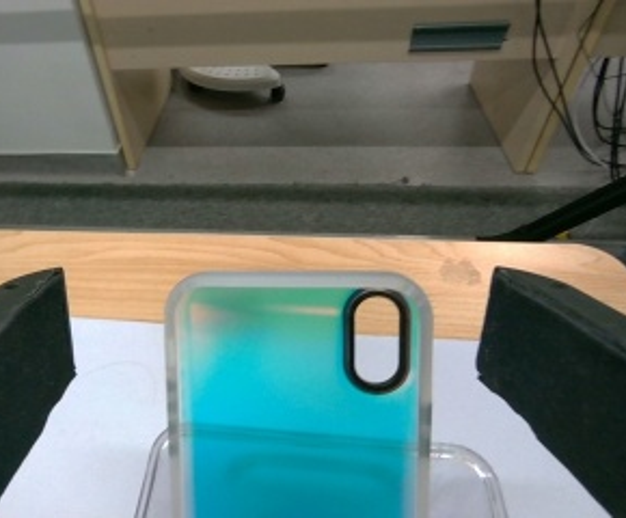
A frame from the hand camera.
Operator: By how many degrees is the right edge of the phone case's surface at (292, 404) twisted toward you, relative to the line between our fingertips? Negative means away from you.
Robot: 5
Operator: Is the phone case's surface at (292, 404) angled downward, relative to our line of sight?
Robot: yes
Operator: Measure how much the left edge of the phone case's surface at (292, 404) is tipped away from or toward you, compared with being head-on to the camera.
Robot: 2 deg toward
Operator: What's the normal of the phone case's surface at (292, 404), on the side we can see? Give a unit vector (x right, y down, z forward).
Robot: x=0.08, y=0.12, z=-0.99
